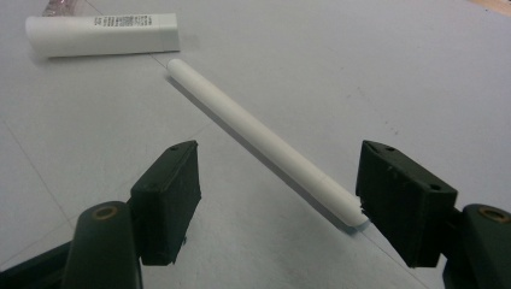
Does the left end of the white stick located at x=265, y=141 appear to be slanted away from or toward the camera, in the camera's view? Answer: away
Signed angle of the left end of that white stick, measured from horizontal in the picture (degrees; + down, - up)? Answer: -39
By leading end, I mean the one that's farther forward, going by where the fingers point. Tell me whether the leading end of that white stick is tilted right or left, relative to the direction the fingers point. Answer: left
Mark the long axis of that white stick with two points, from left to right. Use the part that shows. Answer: x=168, y=62 and x=364, y=222
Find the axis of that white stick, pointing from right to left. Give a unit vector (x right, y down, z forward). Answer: (-0.72, -0.60, 0.35)
